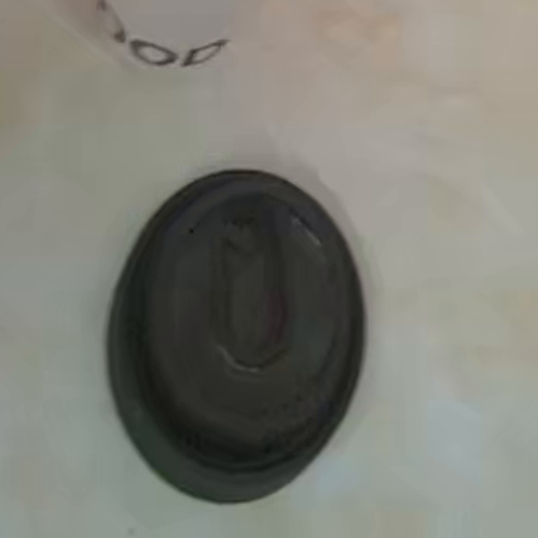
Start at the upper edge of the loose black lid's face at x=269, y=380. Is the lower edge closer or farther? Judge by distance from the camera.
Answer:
Closer
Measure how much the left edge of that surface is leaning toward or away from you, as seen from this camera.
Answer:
Toward by 14 degrees
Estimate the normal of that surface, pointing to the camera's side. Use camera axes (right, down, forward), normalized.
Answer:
(0.23, -0.34, -0.91)
